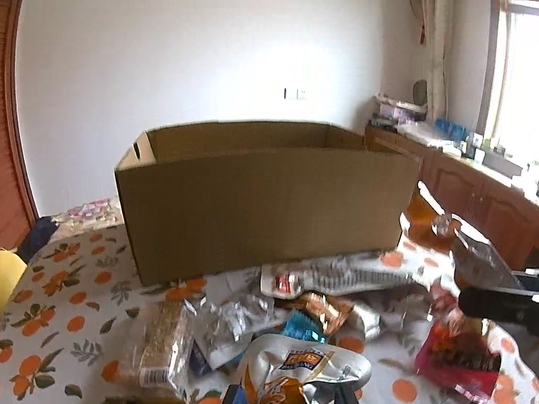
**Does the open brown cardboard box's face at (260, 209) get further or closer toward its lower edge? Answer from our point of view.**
Further.

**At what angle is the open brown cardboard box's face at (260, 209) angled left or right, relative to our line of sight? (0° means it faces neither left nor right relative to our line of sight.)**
Right by 17 deg.

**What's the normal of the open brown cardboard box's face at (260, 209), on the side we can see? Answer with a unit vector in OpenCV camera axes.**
[0.28, 0.41, -0.86]

